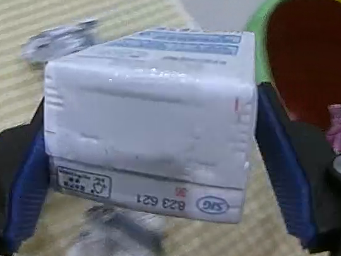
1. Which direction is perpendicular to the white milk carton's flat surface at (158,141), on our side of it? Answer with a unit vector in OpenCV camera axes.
(-0.19, 0.34, -0.92)
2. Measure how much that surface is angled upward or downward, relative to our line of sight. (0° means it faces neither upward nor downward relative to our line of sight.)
22° down
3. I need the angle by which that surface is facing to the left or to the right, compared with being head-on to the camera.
14° left
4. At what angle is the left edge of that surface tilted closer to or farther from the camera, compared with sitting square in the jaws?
13° farther
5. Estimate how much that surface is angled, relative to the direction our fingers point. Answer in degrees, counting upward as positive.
15
